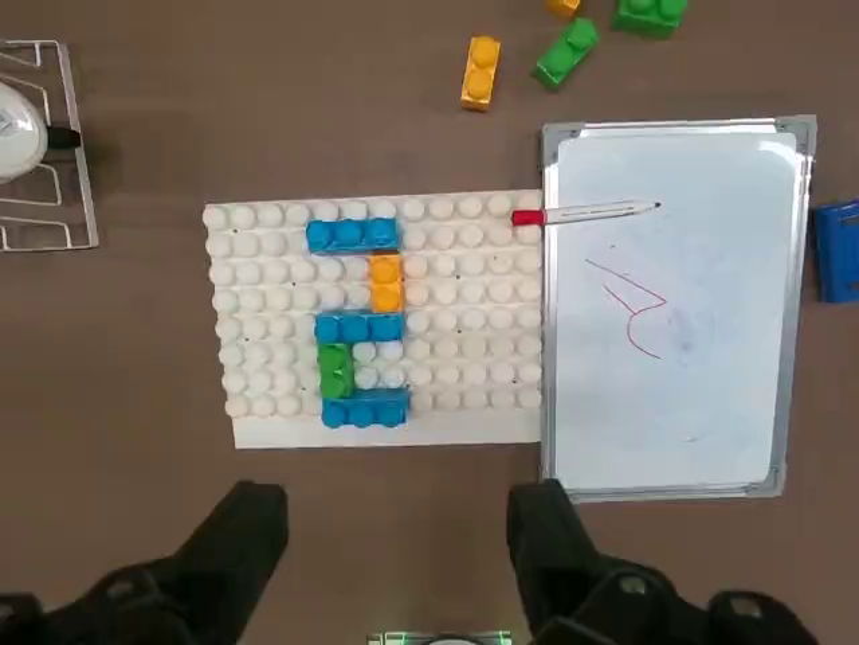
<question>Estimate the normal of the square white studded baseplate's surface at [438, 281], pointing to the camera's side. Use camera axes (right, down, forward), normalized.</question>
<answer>x=-0.04, y=0.17, z=-0.98</answer>
